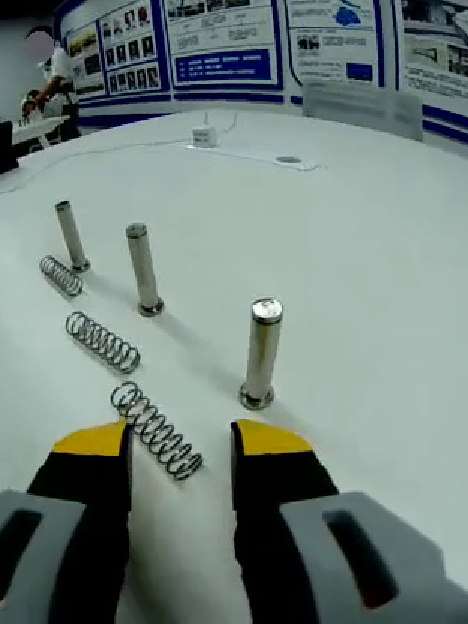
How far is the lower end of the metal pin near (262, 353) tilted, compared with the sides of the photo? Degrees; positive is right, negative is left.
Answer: -8
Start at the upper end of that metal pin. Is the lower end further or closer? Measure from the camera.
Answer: further
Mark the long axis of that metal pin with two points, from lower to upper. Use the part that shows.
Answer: (253, 409) and (269, 297)
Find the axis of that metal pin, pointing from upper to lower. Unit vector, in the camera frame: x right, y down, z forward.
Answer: [-0.01, 0.73, 0.69]
